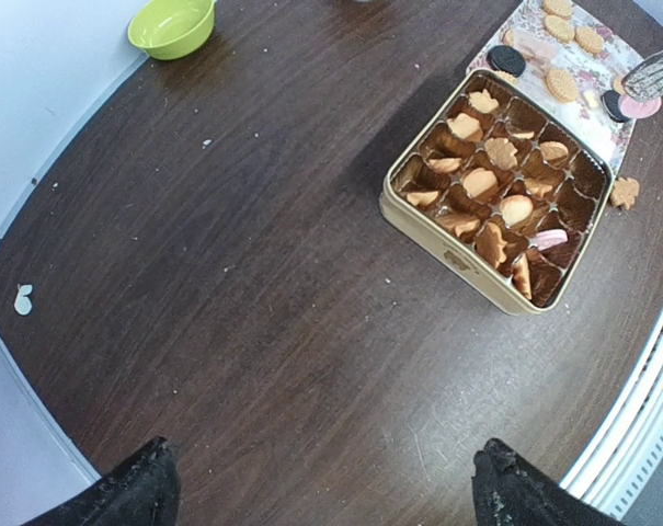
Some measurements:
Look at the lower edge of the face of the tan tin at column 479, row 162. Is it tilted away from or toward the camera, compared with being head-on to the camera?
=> Toward
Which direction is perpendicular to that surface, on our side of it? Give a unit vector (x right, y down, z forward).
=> x=-0.07, y=-0.20, z=-0.98
